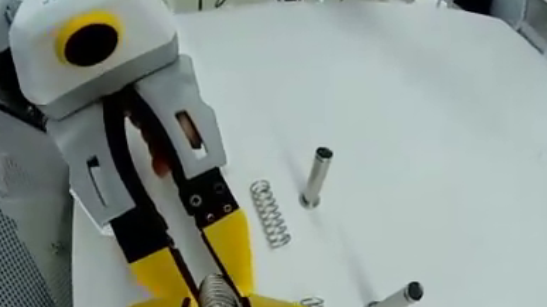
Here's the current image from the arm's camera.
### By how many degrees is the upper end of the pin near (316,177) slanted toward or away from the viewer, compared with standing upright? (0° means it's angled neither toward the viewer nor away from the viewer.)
toward the viewer by 2°

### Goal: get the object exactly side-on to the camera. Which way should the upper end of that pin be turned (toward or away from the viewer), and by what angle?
turn it away from the viewer by 54°

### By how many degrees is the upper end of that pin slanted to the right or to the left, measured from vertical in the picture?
to the right by 19°

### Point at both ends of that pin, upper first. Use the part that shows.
(326,147) and (306,207)

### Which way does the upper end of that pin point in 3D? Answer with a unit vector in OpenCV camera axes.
[0.08, -0.63, -0.77]

